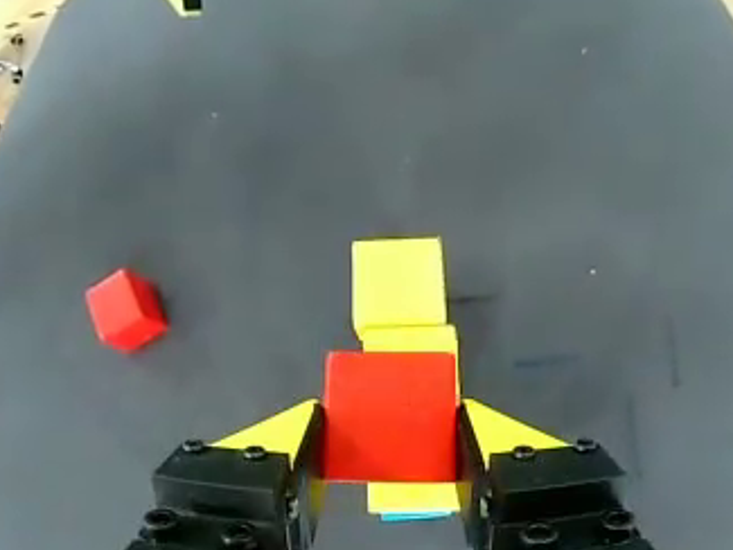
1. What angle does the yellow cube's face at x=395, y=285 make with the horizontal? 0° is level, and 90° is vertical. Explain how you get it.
Normal (right, down, forward): (-0.10, -0.31, -0.95)
Up: (-0.09, -0.32, -0.94)
Result: 1 degree.
